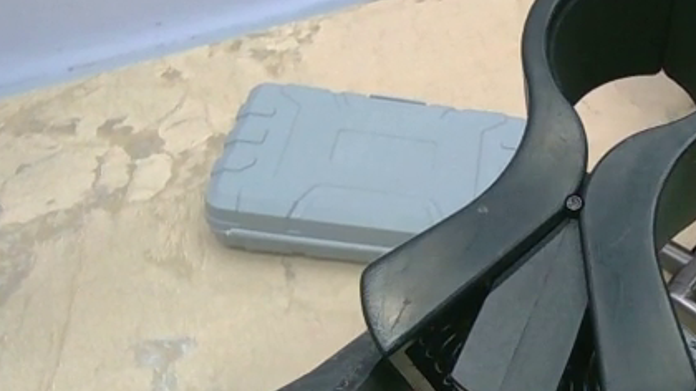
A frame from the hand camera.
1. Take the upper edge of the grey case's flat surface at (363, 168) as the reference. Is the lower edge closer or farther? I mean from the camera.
Closer
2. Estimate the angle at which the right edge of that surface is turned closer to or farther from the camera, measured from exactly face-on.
2° closer to the camera
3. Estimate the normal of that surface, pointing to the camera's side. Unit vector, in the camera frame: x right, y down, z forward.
x=-0.05, y=-0.64, z=-0.76
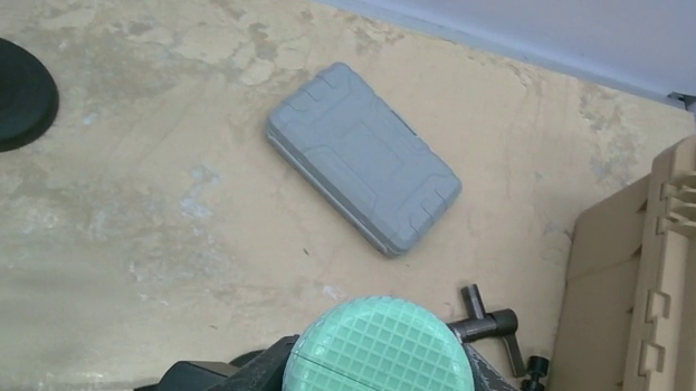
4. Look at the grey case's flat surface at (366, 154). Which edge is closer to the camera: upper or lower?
The lower edge
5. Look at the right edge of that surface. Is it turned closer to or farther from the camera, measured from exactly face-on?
Farther from the camera
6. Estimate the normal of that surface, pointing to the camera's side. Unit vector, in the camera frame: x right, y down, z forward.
x=0.25, y=-0.36, z=-0.90
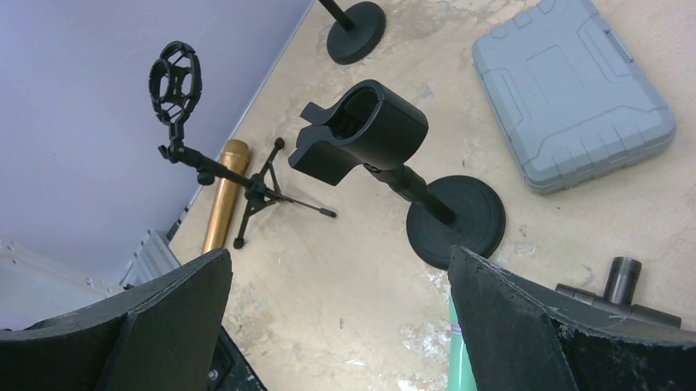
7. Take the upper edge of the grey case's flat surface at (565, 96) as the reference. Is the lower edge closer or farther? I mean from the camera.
Closer
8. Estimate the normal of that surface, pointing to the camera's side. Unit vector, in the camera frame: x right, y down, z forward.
x=-0.56, y=-0.33, z=-0.76
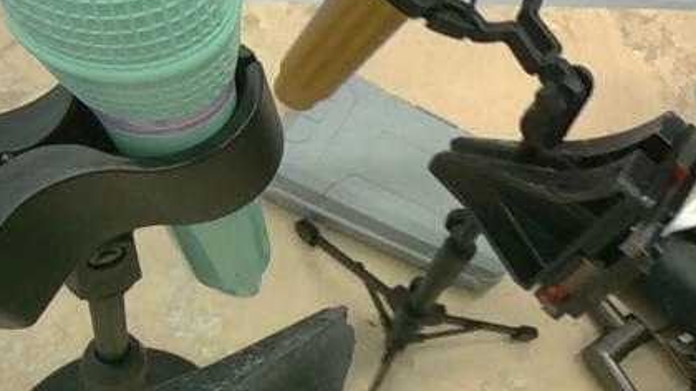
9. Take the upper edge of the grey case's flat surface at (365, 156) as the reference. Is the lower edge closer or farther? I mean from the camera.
Closer
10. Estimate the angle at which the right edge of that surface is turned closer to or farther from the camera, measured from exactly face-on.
15° farther from the camera
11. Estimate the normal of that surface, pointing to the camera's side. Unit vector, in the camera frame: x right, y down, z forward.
x=0.20, y=-0.51, z=-0.84
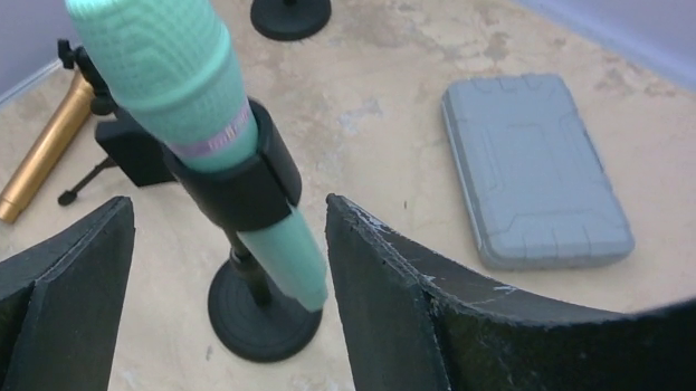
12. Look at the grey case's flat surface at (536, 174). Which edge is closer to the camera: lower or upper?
The lower edge
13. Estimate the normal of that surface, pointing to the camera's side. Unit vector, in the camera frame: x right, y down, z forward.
x=0.04, y=-0.43, z=-0.90
